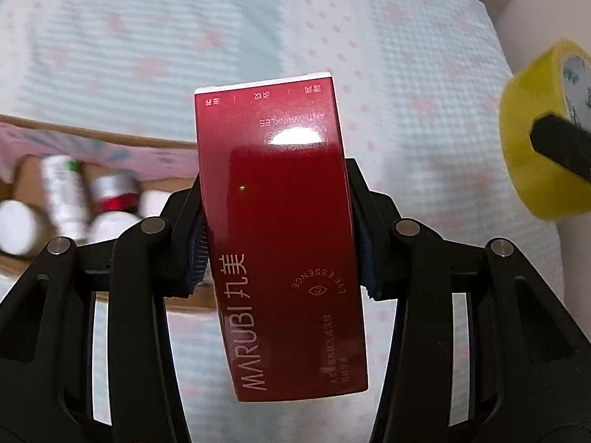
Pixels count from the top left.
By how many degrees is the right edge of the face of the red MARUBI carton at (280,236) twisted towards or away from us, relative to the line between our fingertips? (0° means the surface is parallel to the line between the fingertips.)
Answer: 2 degrees towards
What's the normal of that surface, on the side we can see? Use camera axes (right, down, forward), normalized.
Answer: [0.02, 0.05, -1.00]
